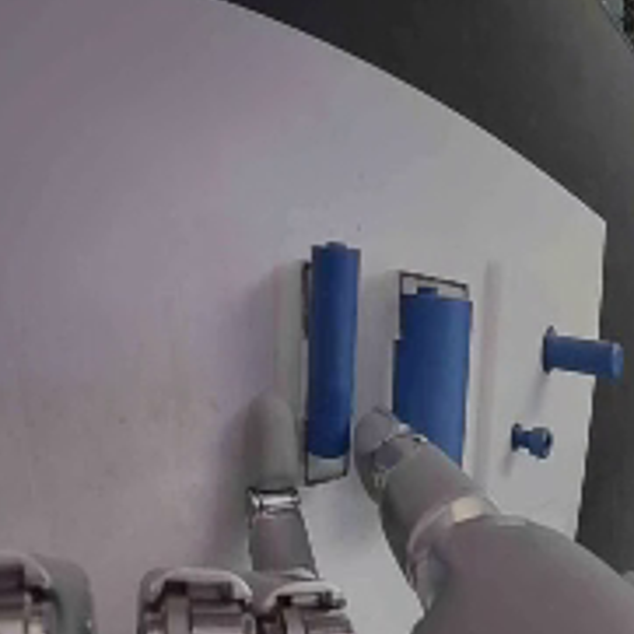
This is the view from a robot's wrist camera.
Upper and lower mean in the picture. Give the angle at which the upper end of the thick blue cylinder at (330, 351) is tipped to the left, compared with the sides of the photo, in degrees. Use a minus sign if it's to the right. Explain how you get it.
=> Ends: upper (335, 243); lower (327, 457)
Result: -2
